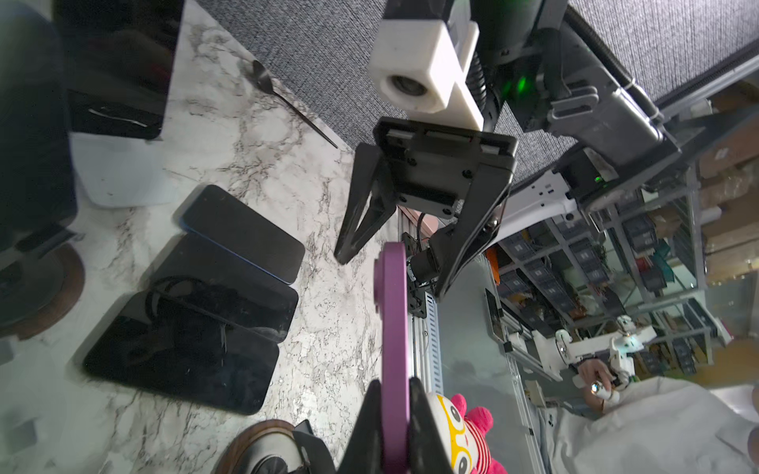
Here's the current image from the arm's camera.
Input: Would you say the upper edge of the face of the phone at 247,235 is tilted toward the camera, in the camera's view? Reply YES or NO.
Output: NO
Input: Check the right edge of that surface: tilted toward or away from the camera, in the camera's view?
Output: away
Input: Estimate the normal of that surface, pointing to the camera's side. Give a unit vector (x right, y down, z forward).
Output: x=0.72, y=-0.44, z=-0.54
